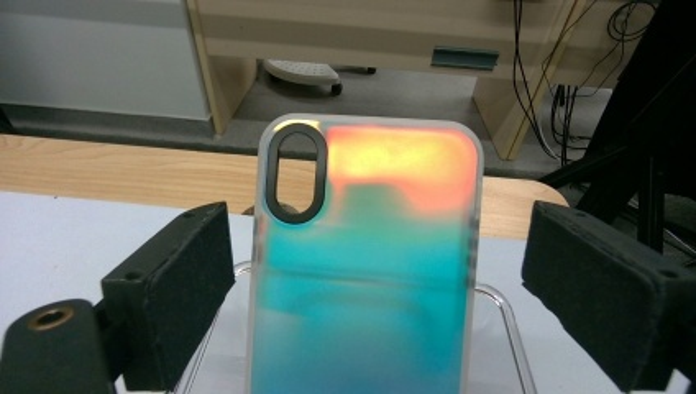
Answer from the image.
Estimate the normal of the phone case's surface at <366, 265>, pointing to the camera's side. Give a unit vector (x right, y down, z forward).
(0.02, -0.01, -1.00)
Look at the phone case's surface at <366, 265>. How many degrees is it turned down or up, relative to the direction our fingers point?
up by 19°
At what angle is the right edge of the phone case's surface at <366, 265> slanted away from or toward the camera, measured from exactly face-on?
away by 4°
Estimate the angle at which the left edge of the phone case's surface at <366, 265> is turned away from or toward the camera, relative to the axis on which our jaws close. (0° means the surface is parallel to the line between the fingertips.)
toward by 1°
